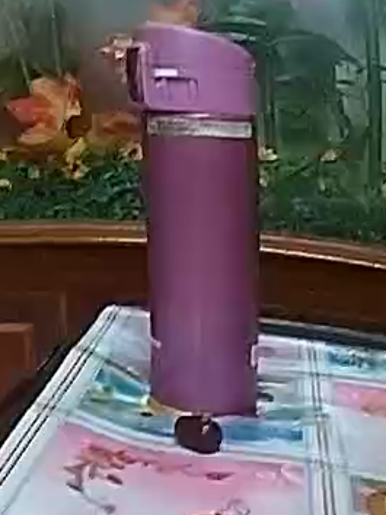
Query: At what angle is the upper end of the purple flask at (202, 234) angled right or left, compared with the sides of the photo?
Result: left by 2 degrees
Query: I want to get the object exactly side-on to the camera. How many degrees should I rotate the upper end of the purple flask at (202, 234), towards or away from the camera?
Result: turn it away from the camera by 9 degrees
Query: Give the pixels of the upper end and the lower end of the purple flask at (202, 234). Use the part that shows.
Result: (189, 24) and (202, 448)
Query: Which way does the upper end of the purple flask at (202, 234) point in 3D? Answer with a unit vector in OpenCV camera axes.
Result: [0.02, -0.98, -0.17]
